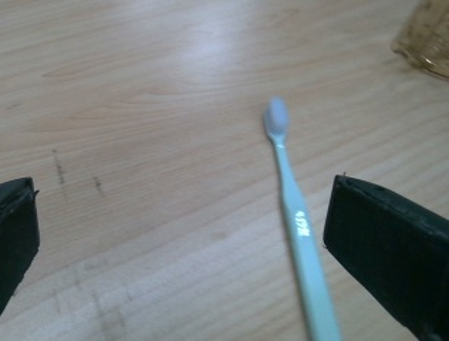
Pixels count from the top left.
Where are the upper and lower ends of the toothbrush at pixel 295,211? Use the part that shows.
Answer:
269,99 and 324,340
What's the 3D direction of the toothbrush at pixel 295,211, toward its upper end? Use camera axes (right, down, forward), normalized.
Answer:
[-0.08, -0.83, 0.55]
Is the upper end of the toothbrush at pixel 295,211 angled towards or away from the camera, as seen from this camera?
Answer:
Away.
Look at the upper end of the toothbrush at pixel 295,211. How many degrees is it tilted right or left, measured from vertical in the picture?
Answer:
13° left.
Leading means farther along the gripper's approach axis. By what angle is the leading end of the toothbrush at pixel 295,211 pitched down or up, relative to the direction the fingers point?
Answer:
39° up.
